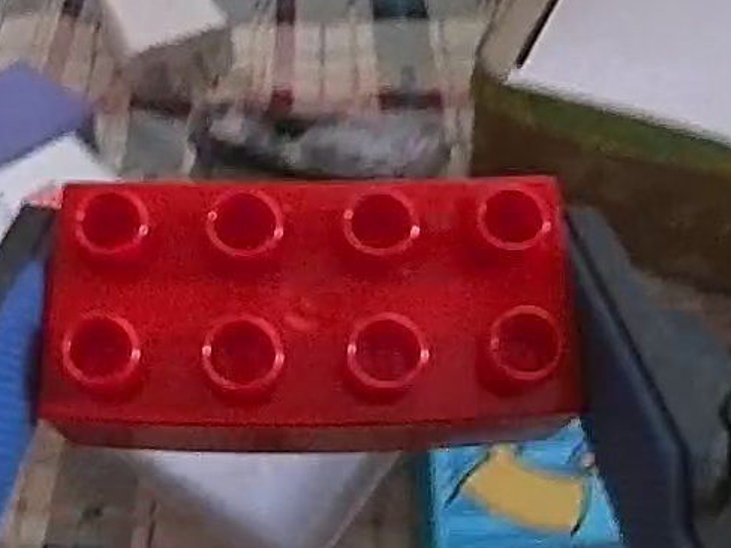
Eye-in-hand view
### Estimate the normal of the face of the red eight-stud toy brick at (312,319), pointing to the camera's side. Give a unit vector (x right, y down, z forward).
(0.05, -0.28, -0.96)

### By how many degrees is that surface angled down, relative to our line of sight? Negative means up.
-13

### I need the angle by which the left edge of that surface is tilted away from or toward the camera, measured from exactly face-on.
0°

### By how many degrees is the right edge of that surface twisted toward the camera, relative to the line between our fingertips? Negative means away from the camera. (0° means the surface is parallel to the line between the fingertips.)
1

